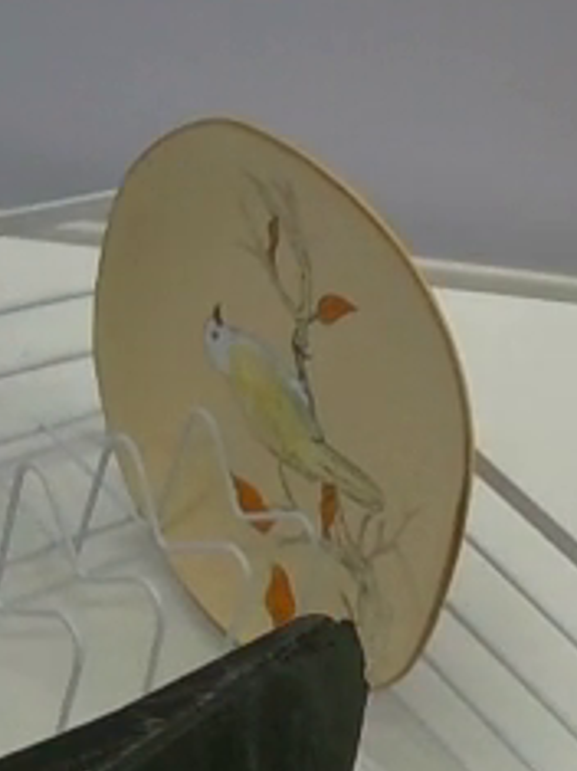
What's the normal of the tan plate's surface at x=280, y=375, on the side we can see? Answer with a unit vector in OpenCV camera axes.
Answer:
x=-0.72, y=0.14, z=-0.68
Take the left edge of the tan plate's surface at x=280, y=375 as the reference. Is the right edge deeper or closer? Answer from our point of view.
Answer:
closer
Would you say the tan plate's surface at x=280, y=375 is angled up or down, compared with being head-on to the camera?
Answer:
down
